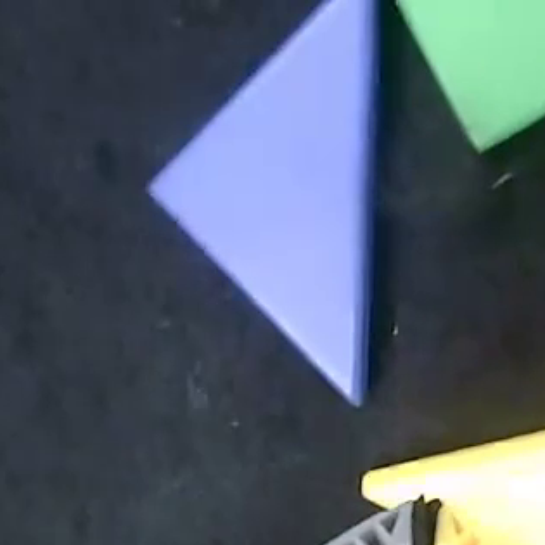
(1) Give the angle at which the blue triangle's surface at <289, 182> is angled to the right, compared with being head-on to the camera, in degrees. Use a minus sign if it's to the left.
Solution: -12
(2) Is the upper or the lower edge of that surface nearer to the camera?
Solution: The upper edge
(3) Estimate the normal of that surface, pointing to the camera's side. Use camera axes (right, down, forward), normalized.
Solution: (-0.22, 0.27, -0.94)
